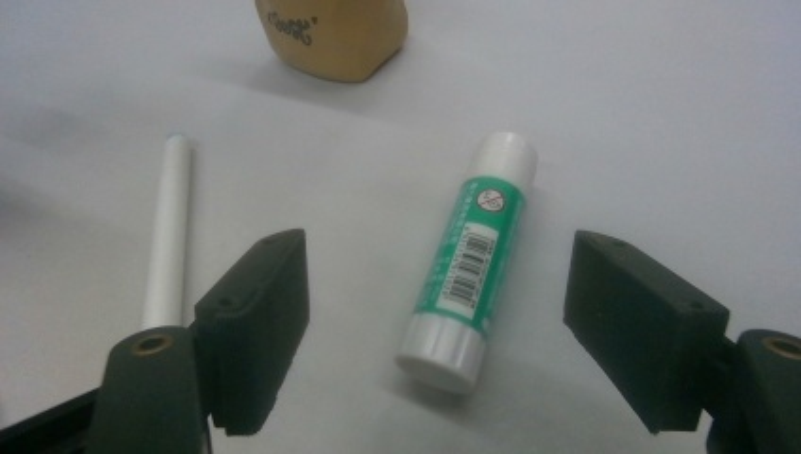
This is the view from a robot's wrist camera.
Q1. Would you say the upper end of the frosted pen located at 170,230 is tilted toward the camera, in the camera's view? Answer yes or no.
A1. no

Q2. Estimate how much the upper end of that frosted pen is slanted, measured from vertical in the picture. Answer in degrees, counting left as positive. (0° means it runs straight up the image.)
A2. -5

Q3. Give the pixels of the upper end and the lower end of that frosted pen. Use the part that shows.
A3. 179,134 and 161,327

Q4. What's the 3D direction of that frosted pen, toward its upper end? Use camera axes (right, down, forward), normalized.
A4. x=-0.25, y=-0.77, z=0.59

